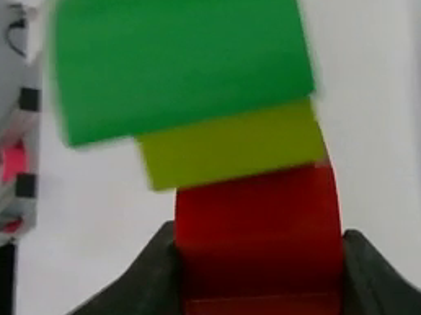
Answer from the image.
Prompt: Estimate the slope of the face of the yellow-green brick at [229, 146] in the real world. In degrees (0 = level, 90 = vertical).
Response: 66°

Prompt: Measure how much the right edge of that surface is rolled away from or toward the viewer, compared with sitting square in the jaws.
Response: 3° away

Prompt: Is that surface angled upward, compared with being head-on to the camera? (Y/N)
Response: N

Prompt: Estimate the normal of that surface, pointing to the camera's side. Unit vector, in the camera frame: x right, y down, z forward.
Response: x=-0.04, y=0.41, z=-0.91

